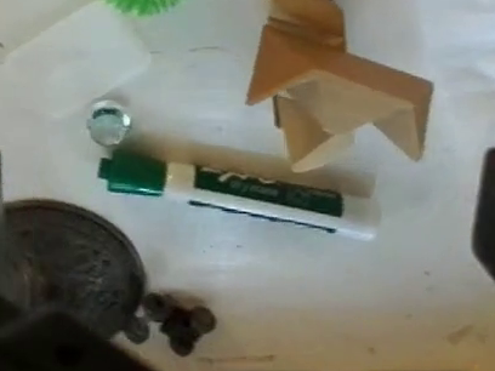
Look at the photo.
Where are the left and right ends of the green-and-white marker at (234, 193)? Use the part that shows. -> (99, 167) and (378, 220)
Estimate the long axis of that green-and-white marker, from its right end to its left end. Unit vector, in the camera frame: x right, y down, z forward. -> x=-0.97, y=-0.17, z=-0.19
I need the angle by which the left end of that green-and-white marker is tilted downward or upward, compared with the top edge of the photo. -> Upward by 11°
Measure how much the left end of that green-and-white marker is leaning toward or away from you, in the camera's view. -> Toward me by 11°
